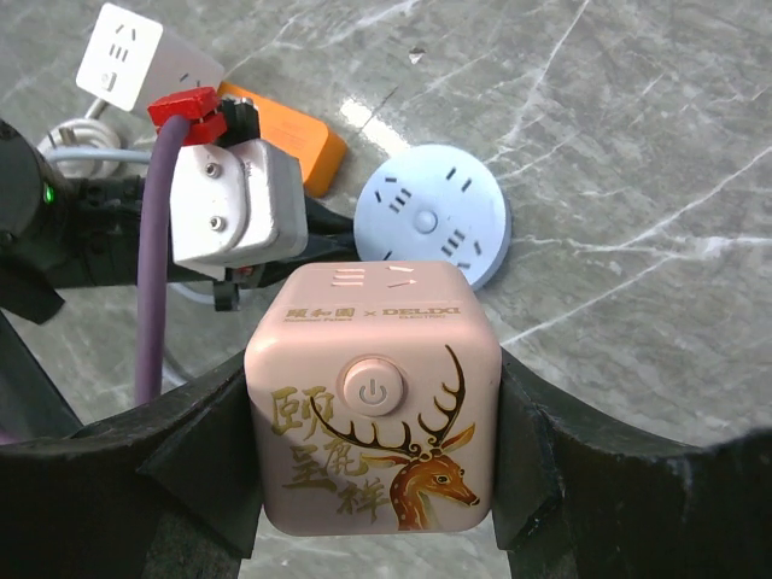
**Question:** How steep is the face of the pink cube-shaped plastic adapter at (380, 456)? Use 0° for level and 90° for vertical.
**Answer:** 24°

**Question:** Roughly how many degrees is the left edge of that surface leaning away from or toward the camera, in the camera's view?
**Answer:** Away by 1°

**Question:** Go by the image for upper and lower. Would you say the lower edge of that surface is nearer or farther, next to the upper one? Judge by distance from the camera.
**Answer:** Farther

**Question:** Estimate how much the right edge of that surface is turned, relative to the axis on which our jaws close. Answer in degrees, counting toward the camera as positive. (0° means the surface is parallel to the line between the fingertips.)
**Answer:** -1

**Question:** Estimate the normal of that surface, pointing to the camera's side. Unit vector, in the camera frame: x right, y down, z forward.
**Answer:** (-0.01, 0.24, -0.97)

